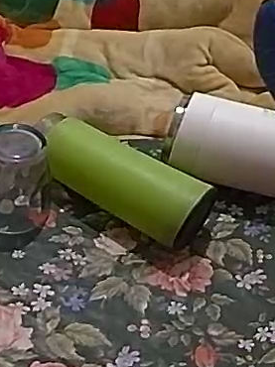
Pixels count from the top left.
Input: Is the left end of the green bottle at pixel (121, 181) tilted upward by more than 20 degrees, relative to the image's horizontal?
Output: yes
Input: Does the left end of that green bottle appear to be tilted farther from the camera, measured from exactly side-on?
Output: yes
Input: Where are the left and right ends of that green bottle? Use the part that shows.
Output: (45, 134) and (199, 225)
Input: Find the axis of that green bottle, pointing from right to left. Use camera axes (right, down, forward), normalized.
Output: [-0.80, -0.51, 0.33]
